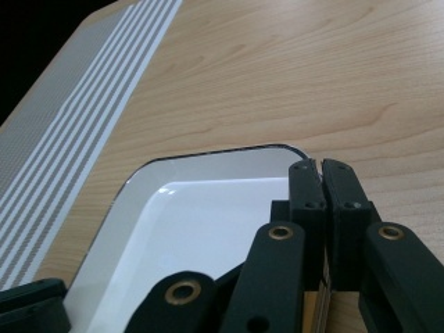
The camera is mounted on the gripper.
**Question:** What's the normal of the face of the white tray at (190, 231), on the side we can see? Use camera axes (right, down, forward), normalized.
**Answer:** (-0.57, -0.43, -0.70)

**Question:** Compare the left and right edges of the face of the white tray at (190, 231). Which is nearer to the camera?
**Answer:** The right edge.

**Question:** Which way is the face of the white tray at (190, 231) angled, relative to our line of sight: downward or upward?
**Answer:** Upward.

